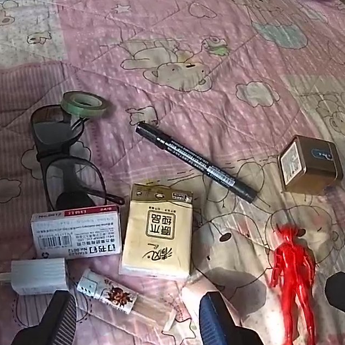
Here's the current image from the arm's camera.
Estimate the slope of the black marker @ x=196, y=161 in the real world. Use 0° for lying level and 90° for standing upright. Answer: 2 deg.
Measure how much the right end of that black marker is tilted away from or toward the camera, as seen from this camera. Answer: 7 deg toward.
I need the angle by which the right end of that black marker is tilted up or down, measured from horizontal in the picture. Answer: 32 deg down.
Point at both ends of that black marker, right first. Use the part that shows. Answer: x=255, y=199 and x=136, y=125
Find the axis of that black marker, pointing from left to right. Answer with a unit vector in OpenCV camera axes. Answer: x=0.84, y=0.52, z=-0.16
